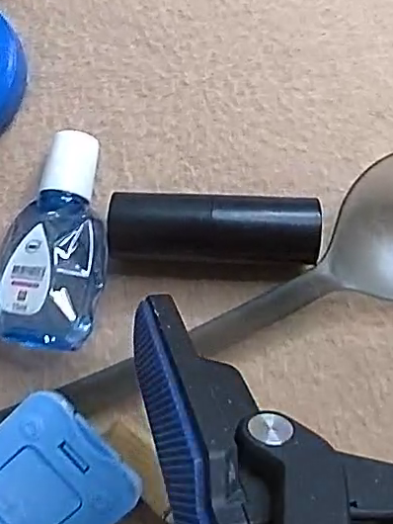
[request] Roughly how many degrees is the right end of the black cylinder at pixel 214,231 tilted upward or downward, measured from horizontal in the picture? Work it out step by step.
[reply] Ends: right 322,235; left 106,225
Result: 3 deg down
